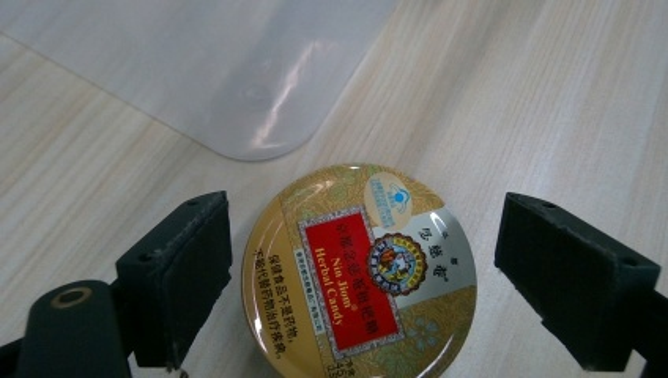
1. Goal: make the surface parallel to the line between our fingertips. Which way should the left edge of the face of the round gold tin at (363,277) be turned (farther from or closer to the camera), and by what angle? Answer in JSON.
{"turn": "farther", "degrees": 2}
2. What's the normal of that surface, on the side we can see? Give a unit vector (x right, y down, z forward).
(0.04, -0.28, -0.96)
